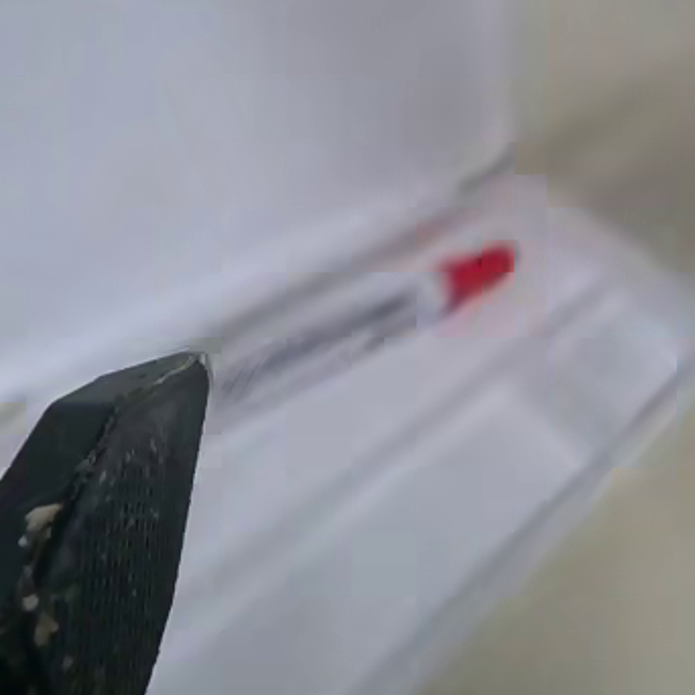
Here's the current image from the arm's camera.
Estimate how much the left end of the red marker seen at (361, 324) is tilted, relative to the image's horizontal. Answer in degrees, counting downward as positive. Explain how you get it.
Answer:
Ends: left (203, 395); right (516, 255)
Result: 24
